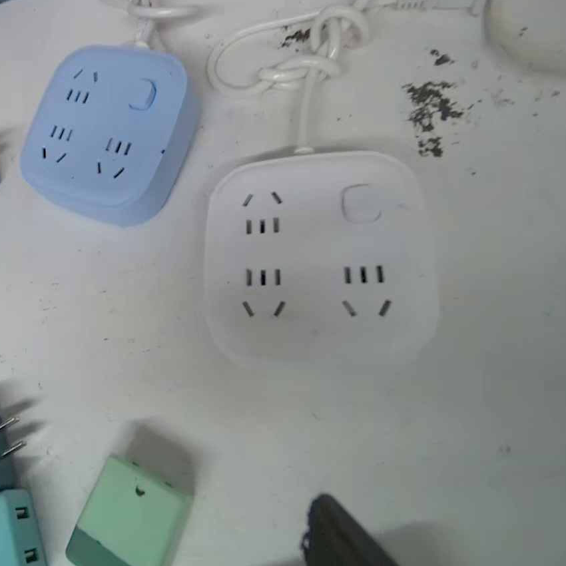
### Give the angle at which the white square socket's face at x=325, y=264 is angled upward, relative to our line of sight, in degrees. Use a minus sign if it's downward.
22

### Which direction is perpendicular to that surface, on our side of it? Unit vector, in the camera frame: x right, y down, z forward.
(-0.03, -0.34, -0.94)

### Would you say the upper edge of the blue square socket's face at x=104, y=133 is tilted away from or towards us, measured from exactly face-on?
Away.

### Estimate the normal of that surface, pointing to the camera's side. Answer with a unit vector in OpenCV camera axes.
(-0.06, -0.23, -0.97)

